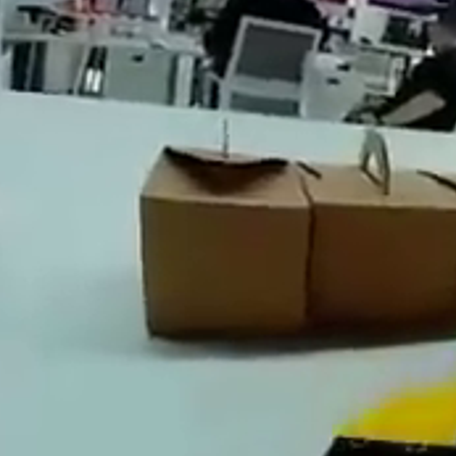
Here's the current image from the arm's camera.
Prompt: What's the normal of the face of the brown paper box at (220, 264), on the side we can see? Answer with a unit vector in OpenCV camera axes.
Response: x=0.08, y=0.37, z=-0.93

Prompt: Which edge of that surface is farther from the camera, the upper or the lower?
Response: lower

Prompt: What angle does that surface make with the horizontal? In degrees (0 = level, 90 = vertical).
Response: 89°

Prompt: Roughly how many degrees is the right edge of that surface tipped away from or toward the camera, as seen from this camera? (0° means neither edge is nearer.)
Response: away by 4°

